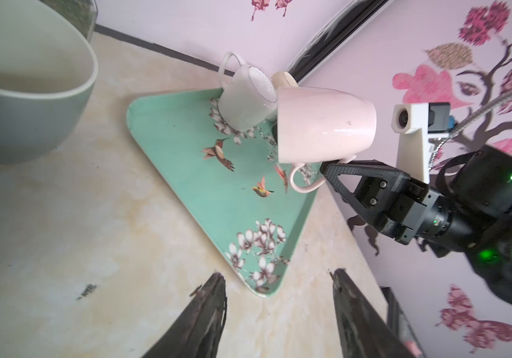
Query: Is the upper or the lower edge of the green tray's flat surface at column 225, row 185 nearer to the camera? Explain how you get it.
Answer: Normal (right, down, forward): (0.66, -0.42, -0.62)
Result: lower
